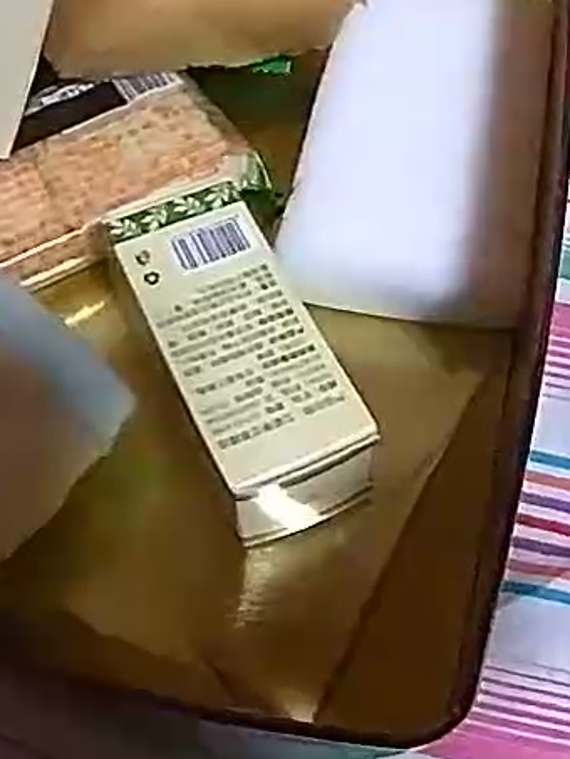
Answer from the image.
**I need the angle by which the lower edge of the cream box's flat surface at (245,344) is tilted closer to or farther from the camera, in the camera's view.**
closer to the camera by 31°

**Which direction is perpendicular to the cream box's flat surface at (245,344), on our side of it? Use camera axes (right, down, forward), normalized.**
(-0.02, -0.48, -0.88)

